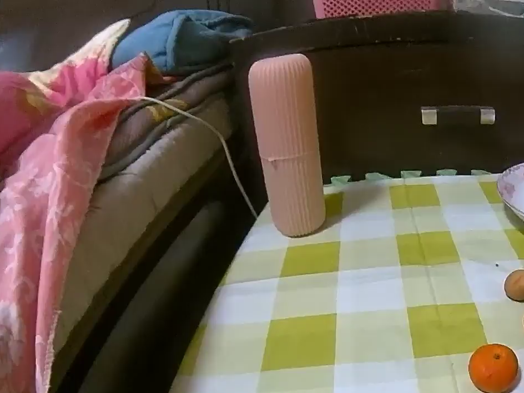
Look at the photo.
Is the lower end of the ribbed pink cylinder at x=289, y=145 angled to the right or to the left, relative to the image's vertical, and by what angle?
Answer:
to the right by 6 deg
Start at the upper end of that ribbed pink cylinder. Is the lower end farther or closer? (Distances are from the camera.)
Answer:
farther
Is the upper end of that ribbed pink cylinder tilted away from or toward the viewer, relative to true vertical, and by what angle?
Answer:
toward the viewer by 1 deg
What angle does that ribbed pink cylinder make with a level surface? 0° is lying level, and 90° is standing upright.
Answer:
87 deg
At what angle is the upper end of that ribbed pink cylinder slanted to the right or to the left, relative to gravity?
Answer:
to the right by 3 deg
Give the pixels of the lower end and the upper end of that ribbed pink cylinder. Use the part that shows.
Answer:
x=301, y=236 and x=282, y=55
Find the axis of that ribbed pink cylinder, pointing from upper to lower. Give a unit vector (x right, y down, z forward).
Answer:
(0.18, 0.90, 0.39)
